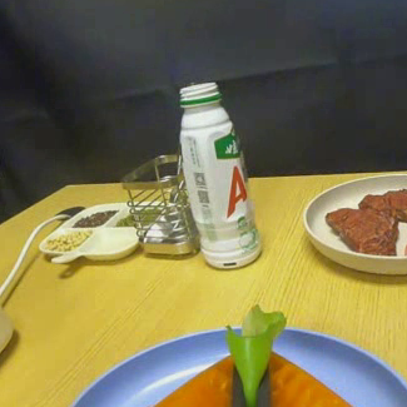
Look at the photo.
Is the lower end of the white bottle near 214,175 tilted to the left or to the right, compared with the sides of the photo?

Right.

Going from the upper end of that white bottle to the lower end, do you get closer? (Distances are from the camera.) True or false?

False.

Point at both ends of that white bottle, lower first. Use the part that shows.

233,267 and 196,83

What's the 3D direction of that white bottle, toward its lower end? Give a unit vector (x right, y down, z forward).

[0.18, 0.95, 0.27]

